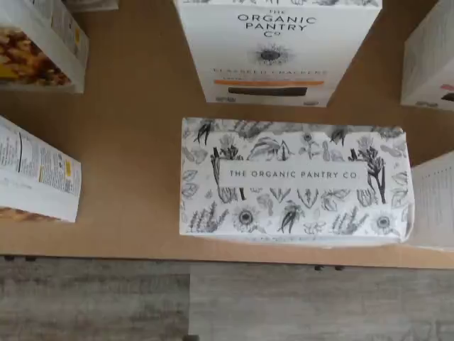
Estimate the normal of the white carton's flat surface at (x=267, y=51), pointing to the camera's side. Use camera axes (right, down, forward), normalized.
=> [-0.03, 0.98, -0.19]
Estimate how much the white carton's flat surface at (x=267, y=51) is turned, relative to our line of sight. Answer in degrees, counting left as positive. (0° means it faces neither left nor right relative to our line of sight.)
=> 0
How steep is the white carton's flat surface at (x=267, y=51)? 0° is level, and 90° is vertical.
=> 90 degrees.
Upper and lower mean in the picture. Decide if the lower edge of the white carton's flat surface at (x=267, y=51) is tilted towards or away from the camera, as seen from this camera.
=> Away.
